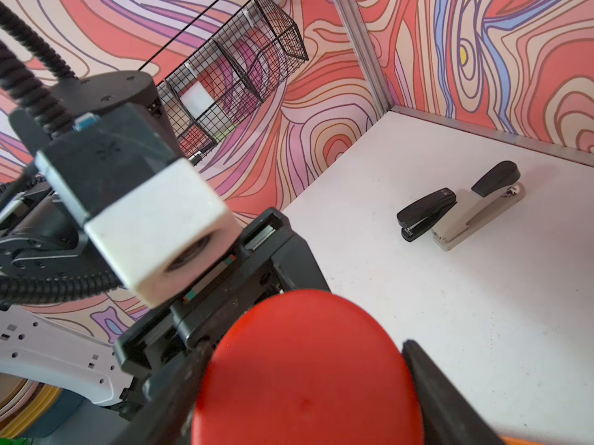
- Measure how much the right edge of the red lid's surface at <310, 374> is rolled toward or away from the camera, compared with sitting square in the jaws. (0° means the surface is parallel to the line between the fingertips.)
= Away from the camera by 2 degrees
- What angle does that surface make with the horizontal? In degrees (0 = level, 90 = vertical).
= 34 degrees
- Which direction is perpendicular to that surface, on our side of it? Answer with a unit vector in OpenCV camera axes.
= (-0.02, -0.52, -0.86)
